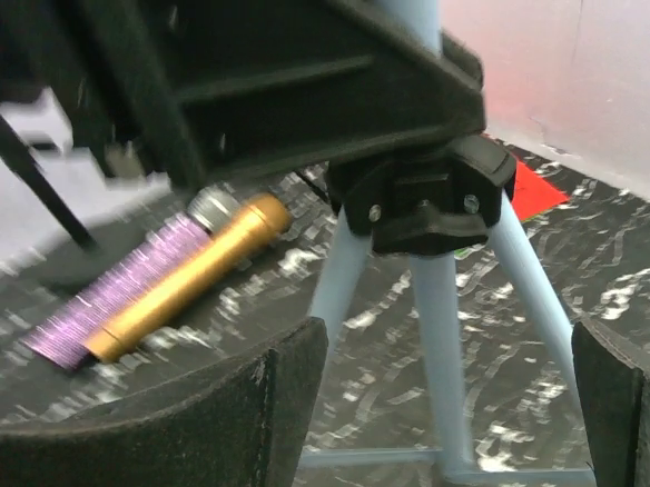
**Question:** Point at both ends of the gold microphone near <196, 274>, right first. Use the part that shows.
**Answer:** <283, 205> and <93, 355>

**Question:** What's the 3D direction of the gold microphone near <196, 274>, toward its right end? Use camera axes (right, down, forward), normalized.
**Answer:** (0.66, -0.63, 0.41)

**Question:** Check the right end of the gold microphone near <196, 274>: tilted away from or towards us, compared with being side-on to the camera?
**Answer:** Away.

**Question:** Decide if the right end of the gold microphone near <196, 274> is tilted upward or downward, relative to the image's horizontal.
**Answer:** Up.

